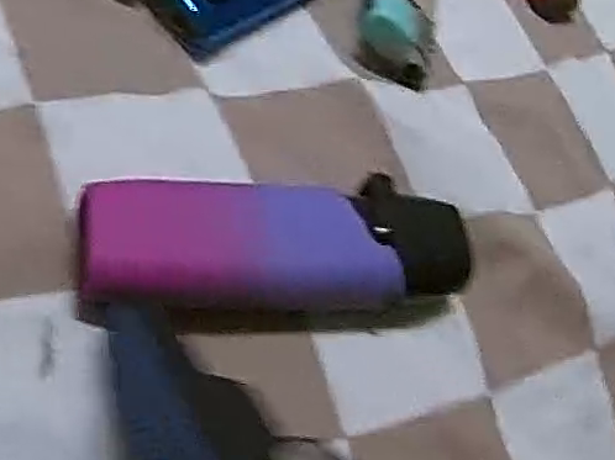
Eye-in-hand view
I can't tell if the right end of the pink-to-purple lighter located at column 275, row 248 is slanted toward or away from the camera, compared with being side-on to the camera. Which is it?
Away
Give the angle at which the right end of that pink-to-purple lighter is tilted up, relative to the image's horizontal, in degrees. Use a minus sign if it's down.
-3
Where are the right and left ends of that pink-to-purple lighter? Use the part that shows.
column 471, row 255 and column 76, row 236
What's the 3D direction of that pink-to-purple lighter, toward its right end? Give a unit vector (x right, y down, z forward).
(0.88, 0.06, 0.47)
